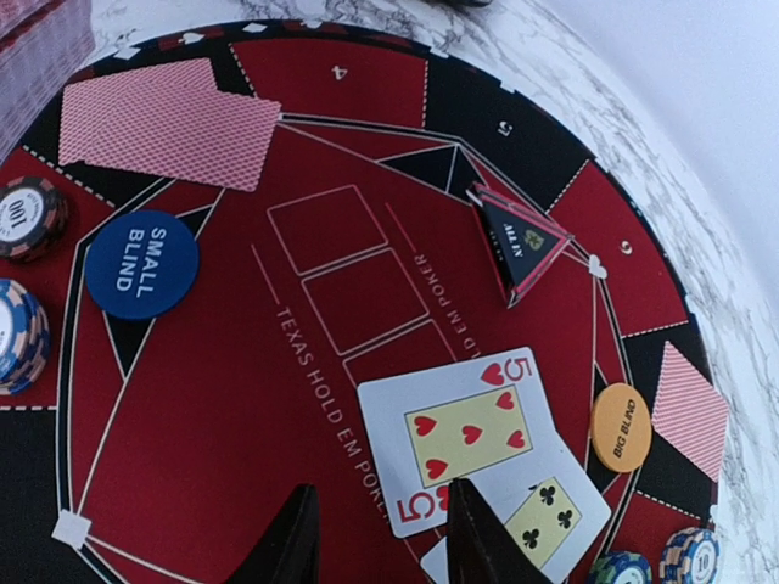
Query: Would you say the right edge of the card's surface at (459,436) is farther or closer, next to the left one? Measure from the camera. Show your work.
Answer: Normal (right, down, forward): [0.33, -0.39, -0.86]
Result: Farther.
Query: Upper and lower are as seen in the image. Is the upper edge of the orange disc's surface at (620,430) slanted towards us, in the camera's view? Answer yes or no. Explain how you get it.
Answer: Normal (right, down, forward): [0.31, -0.40, -0.86]
Result: No.
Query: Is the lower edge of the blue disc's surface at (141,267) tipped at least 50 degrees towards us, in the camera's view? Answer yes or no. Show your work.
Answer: Normal (right, down, forward): [0.34, -0.40, -0.85]
Result: No.
